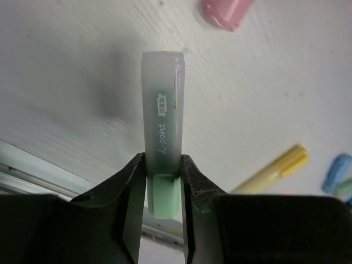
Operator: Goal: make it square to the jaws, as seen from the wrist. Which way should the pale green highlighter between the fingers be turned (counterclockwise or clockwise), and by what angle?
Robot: turn it 1° CCW
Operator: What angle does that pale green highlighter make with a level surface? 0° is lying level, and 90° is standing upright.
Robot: 7°
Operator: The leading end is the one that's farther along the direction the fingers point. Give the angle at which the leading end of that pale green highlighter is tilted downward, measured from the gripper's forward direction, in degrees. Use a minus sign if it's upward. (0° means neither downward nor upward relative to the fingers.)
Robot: -66
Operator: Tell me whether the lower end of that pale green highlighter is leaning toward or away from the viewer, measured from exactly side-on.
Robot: away
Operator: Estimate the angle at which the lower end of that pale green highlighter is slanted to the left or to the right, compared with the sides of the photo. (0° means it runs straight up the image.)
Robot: 0°
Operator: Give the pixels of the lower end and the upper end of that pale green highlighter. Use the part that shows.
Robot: [162, 218] and [161, 51]
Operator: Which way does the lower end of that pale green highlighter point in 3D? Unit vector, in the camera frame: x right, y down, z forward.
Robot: x=-0.02, y=0.89, z=0.45
